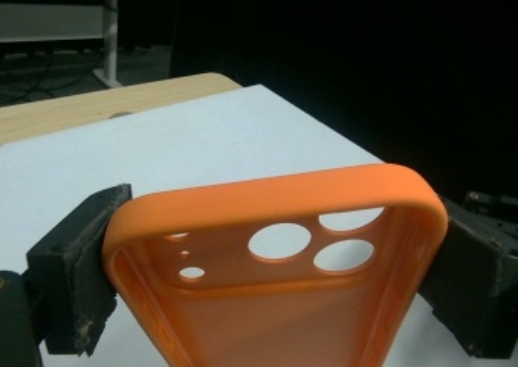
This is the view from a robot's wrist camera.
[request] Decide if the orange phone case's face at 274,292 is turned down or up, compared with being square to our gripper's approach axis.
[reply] down
